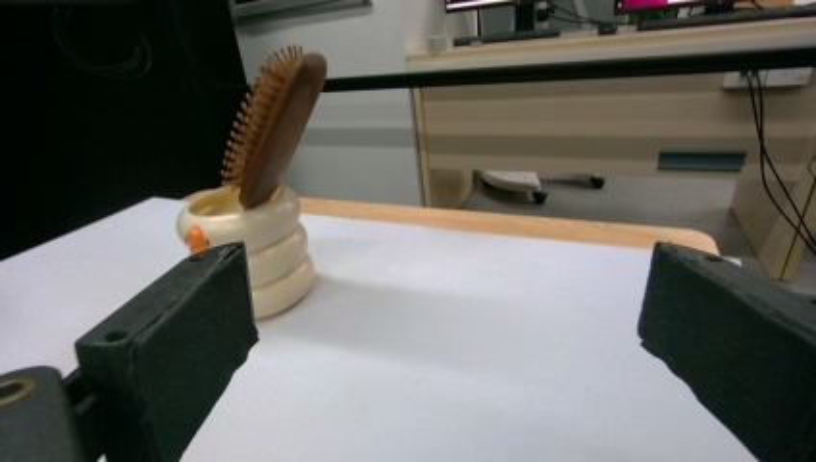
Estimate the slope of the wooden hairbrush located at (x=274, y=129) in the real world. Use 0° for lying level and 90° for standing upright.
54°
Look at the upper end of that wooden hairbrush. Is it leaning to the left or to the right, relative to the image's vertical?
Right
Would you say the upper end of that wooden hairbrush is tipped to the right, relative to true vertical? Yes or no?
Yes
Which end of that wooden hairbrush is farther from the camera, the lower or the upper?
Lower
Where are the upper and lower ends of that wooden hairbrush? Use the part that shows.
(x=310, y=49) and (x=240, y=206)
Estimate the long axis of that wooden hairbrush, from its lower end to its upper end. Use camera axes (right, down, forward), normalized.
x=0.50, y=-0.78, z=-0.37
